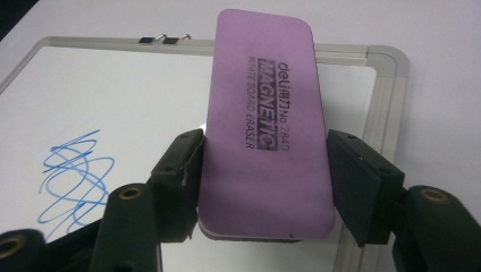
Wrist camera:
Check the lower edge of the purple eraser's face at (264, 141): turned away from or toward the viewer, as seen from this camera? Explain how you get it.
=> Normal (right, down, forward): x=0.07, y=-0.39, z=-0.92
Result: Toward
